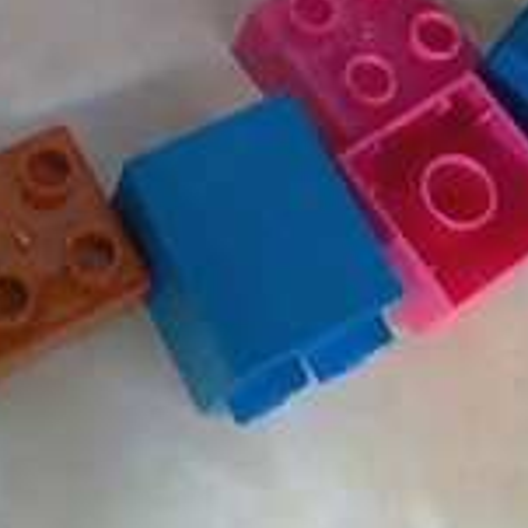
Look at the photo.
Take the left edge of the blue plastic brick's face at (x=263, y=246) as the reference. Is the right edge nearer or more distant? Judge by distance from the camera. more distant
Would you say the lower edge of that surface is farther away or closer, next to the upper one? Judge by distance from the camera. closer
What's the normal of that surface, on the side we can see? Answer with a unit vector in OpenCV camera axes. x=0.20, y=-0.26, z=-0.95
